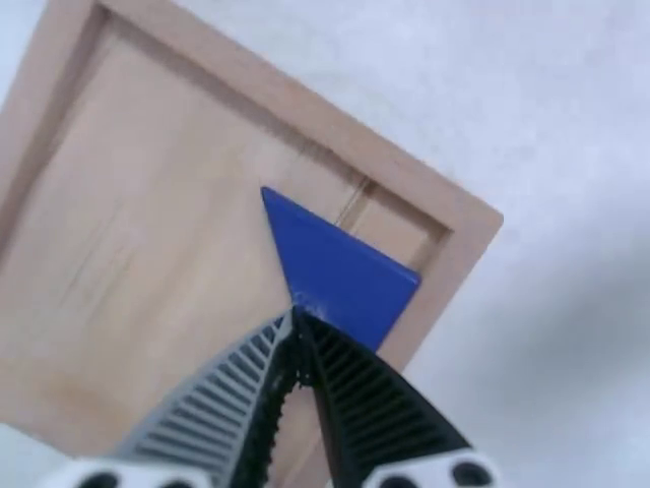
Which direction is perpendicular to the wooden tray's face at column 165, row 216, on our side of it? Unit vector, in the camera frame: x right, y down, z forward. [-0.01, 0.20, -0.98]
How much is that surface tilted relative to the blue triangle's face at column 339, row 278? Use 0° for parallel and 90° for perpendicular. 0 degrees
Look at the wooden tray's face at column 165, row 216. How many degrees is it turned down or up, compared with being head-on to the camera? 9 degrees down
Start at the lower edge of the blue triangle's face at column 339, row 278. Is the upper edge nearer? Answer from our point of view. yep
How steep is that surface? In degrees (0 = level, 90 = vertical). 1 degree
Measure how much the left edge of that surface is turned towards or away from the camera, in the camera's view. 2 degrees towards the camera
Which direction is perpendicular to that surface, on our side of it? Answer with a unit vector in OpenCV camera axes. [0.00, 0.20, -0.98]
